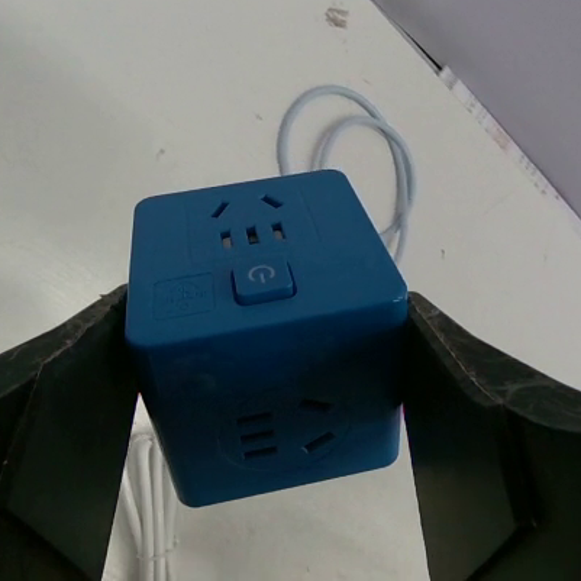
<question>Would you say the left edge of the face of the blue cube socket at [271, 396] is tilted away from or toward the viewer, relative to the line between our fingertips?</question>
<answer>Toward.</answer>
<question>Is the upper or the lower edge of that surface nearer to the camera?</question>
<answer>Upper.</answer>
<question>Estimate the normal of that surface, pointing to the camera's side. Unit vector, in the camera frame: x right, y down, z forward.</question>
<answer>x=0.17, y=0.60, z=-0.78</answer>
